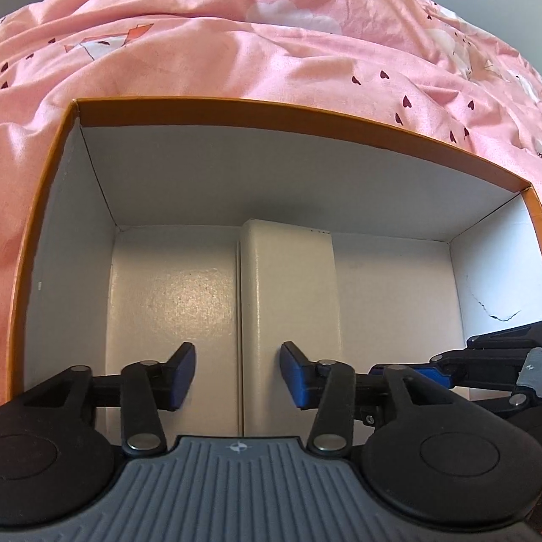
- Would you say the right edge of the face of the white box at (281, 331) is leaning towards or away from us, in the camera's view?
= away from us
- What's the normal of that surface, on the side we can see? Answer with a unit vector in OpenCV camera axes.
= [0.27, -0.25, -0.93]
